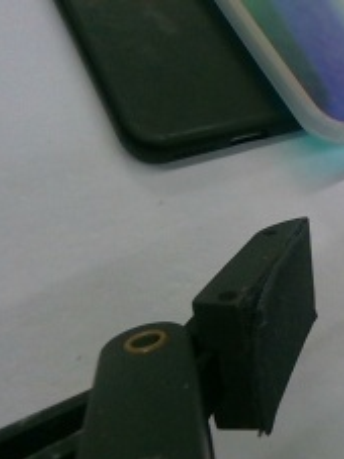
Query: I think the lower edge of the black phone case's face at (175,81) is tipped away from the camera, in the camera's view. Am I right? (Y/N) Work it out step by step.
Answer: Normal (right, down, forward): (-0.09, -0.43, -0.90)
Result: N
